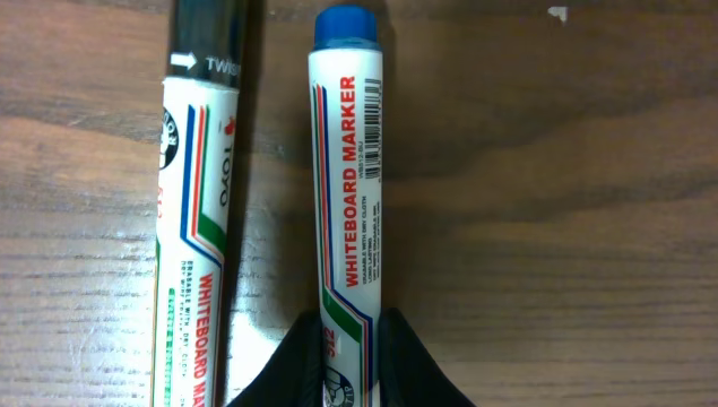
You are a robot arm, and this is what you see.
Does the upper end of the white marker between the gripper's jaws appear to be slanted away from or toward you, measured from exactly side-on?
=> toward
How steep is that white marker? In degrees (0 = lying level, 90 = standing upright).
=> 1°
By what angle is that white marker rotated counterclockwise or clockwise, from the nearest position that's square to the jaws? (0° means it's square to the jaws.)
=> 2° CCW
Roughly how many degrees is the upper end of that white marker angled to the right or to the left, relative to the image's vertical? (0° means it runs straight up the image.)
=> 2° left
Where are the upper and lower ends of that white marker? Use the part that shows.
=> <343, 6> and <356, 406>
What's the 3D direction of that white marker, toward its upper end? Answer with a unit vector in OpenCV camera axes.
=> (-0.03, -0.98, -0.19)
